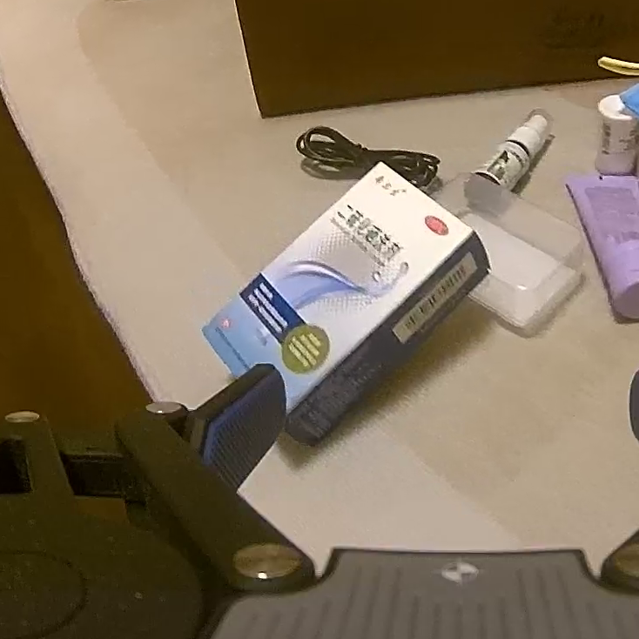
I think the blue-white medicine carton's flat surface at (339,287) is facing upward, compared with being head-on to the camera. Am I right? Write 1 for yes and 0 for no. 1
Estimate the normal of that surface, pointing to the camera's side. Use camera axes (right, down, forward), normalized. x=-0.38, y=-0.40, z=-0.83
